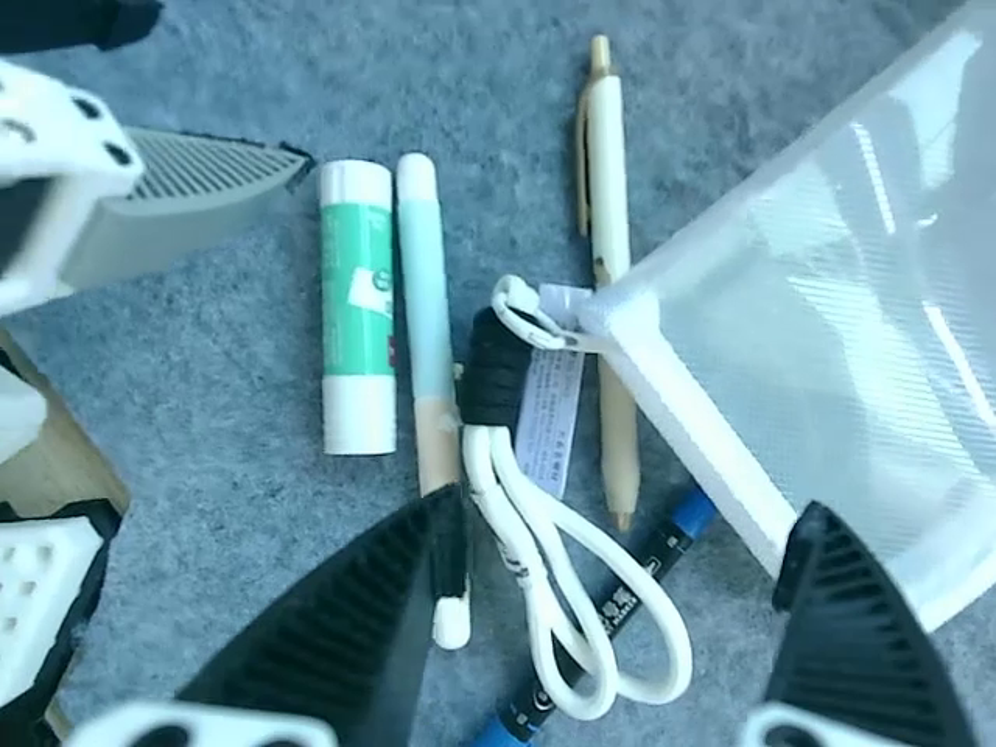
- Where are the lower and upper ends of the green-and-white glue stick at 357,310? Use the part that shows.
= 361,454 and 353,160
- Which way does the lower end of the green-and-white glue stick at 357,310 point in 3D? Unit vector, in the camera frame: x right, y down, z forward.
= (0.03, 1.00, -0.02)
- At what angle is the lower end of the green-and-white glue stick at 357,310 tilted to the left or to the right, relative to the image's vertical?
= 2 degrees right
